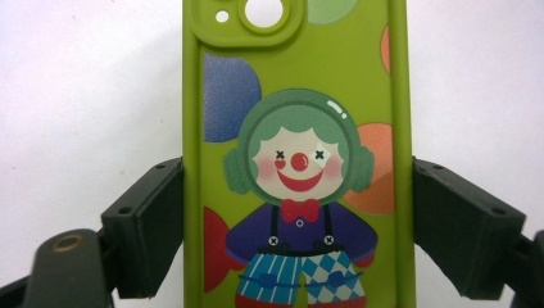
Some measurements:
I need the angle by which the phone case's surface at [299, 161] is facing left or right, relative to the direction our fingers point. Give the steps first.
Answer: Normal (right, down, forward): x=0.02, y=-0.01, z=-1.00
Fingers: x=0.00, y=-0.30, z=0.95
Result: 1 deg right
